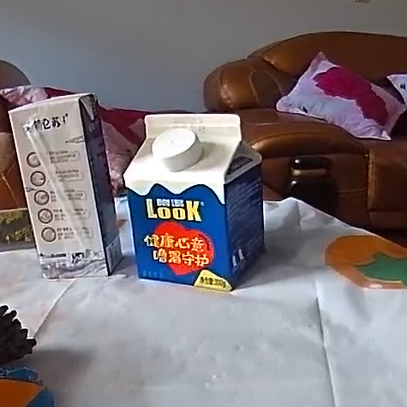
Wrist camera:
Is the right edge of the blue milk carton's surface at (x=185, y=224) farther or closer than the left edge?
Closer

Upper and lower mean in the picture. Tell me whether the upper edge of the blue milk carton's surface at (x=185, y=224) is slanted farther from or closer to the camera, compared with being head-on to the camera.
Closer

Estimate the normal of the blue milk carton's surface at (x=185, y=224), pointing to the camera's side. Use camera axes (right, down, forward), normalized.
x=-0.43, y=0.27, z=-0.86

